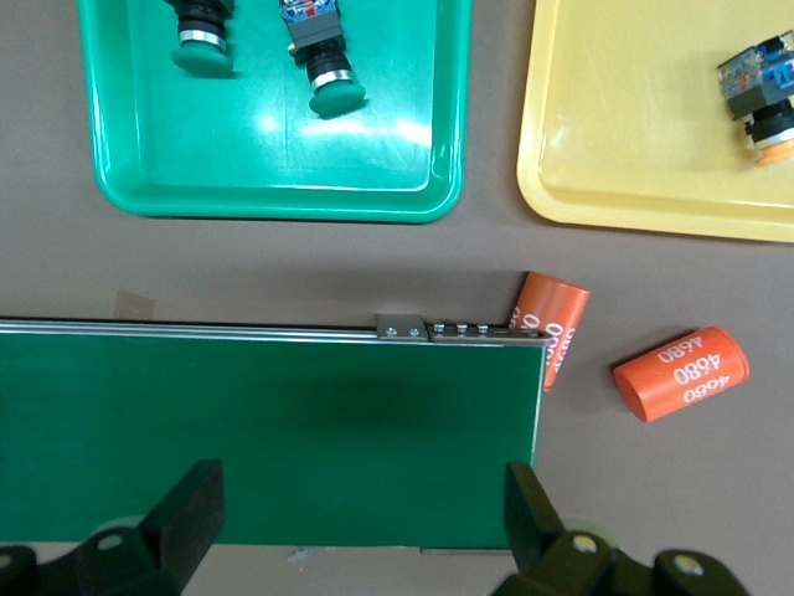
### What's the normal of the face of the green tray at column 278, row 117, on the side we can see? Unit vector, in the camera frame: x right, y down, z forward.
[0.01, 0.18, -0.98]

